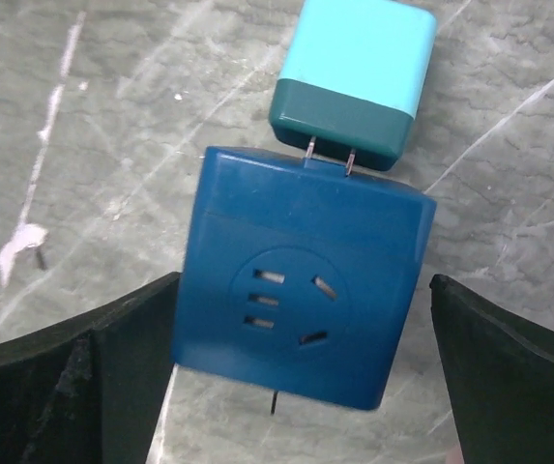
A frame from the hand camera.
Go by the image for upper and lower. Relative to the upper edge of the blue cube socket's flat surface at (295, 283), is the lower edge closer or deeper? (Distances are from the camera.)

Deeper.

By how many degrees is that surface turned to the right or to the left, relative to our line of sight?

Left by 7 degrees.

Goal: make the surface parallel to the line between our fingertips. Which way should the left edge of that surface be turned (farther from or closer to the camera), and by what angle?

Turn it closer to the camera by 2 degrees.

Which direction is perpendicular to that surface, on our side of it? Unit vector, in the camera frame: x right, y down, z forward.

x=-0.15, y=0.16, z=-0.98

